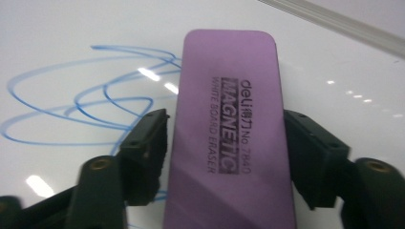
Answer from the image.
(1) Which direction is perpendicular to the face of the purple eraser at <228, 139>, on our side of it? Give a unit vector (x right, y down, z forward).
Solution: (-0.07, -0.34, -0.94)
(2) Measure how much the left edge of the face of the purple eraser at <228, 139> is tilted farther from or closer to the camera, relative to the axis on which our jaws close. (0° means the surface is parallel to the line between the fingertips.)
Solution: Farther by 4°
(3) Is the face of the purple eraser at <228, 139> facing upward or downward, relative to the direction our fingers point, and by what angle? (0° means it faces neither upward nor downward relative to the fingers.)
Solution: Up by 38°
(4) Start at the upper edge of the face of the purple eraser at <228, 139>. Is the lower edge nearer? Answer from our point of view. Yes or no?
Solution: Yes
